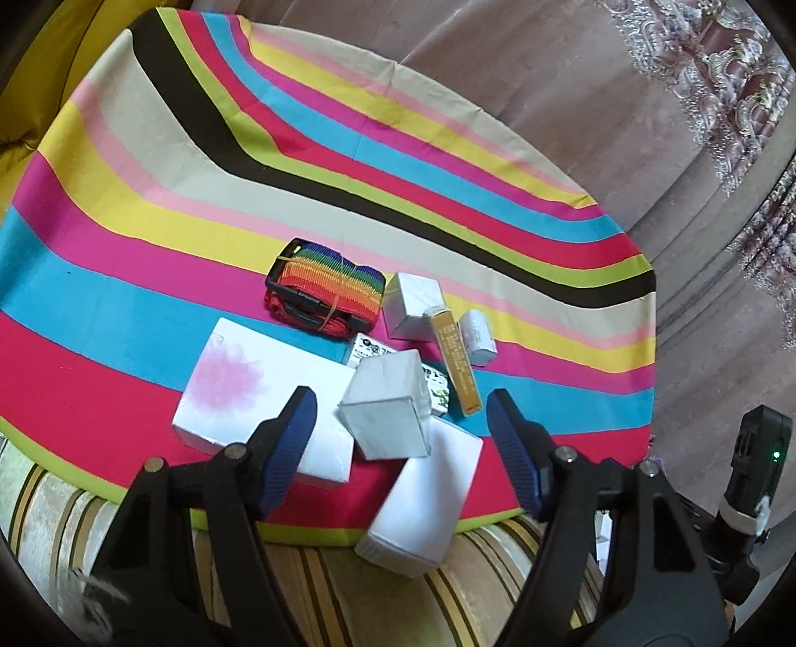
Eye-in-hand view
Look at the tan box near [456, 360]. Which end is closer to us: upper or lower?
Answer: Upper
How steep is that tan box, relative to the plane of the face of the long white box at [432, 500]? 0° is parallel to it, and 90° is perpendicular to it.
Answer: 36 degrees
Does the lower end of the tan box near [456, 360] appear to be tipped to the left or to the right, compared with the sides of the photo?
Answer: Right
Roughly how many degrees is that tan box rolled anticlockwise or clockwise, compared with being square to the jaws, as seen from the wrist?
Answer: Anticlockwise by 22 degrees
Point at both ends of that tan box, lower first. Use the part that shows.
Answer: [474, 413] and [436, 306]
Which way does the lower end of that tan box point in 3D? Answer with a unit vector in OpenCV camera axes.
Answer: x=0.36, y=0.91, z=0.19
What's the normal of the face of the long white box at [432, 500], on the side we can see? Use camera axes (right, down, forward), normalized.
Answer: x=0.41, y=-0.69, z=-0.60
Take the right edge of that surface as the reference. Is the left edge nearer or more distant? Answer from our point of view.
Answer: Nearer
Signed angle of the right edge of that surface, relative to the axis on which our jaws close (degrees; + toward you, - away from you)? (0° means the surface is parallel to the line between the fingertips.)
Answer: -24
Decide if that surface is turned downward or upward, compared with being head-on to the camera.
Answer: Up
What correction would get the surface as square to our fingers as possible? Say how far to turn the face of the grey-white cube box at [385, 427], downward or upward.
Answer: Turn it up by 8 degrees
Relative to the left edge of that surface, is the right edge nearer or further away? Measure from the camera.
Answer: Nearer
